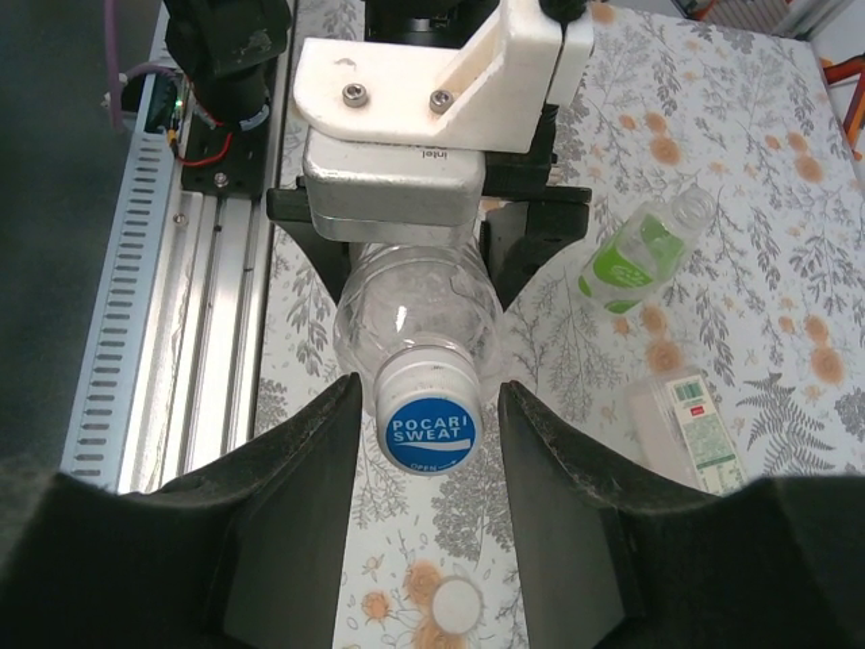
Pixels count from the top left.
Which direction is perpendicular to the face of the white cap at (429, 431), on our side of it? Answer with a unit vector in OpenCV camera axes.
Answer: [0.04, 0.42, -0.91]
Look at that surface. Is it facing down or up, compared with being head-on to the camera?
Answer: down
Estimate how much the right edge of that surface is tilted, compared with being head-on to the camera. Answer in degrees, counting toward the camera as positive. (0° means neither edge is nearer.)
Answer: -2
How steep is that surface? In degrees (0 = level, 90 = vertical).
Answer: 46 degrees
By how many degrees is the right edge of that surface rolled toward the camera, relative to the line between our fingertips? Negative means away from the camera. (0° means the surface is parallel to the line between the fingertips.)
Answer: -3
